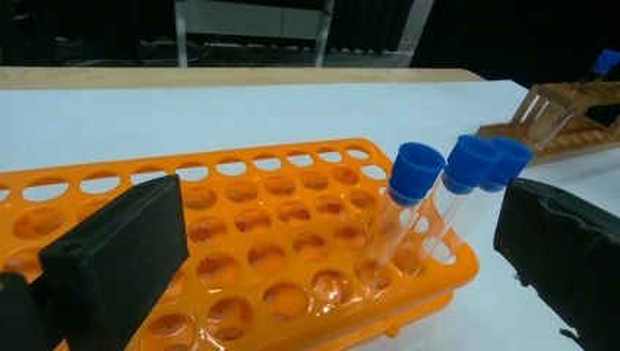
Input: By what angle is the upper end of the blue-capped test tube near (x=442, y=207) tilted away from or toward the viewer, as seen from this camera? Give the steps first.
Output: Ends: upper (x=485, y=140); lower (x=401, y=271)
Axis, lower to upper (right, down, forward): (0.14, -0.72, -0.67)
Result: 42° toward
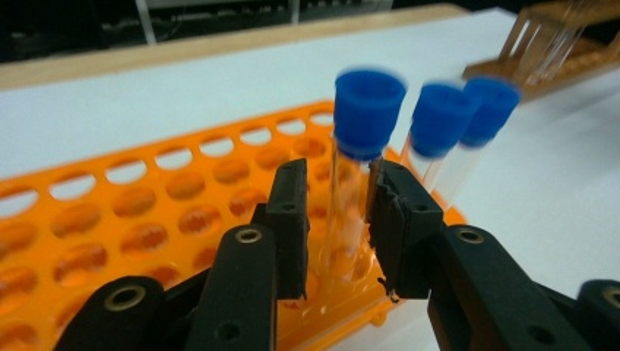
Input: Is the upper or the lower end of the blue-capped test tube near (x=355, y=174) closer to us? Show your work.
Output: Ends: lower (x=338, y=277); upper (x=372, y=70)
Axis, upper to lower (right, down, forward): (-0.03, 0.74, 0.67)
Result: upper
